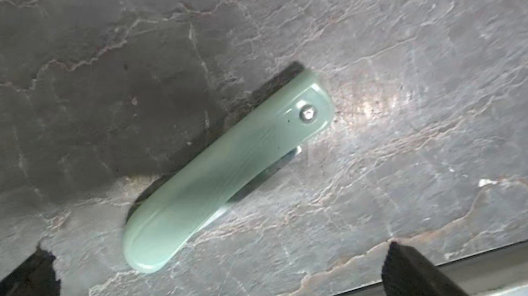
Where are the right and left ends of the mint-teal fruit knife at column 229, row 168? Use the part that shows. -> column 324, row 86 and column 125, row 258
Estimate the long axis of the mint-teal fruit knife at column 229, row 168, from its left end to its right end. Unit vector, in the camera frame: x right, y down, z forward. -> x=0.78, y=-0.63, z=-0.05
